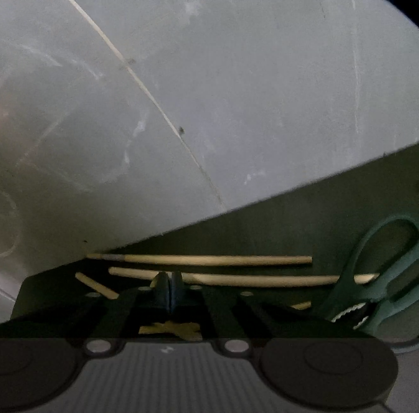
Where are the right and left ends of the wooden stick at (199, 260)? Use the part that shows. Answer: (311, 259) and (87, 255)
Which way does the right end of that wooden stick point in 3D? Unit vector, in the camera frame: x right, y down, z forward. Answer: [0.87, -0.11, -0.48]
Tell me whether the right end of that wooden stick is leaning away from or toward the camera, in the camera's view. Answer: toward
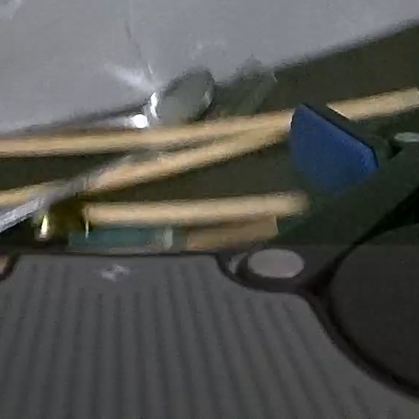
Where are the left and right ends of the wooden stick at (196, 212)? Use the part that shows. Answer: (83, 216) and (308, 202)
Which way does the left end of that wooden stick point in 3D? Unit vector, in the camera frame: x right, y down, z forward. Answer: [-0.98, 0.06, 0.21]
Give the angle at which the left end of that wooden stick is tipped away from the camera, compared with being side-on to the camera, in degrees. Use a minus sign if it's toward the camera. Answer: 14
